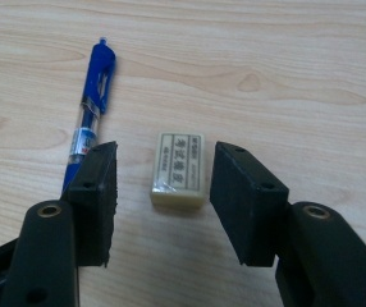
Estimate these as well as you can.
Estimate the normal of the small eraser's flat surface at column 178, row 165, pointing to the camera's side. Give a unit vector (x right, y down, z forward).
[0.05, -0.51, -0.86]
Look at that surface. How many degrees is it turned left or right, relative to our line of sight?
2 deg right
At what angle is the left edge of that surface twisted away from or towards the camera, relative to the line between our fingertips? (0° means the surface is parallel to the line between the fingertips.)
6 deg away from the camera
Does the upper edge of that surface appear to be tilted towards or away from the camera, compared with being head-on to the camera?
Away from the camera
